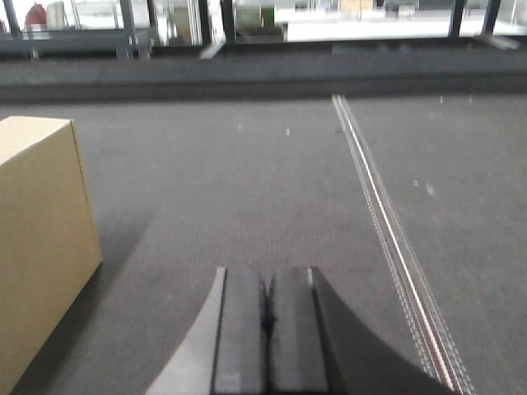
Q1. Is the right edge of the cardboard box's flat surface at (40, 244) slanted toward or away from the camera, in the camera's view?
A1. away from the camera

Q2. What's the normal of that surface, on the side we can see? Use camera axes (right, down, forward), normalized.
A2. (0.99, 0.04, -0.10)

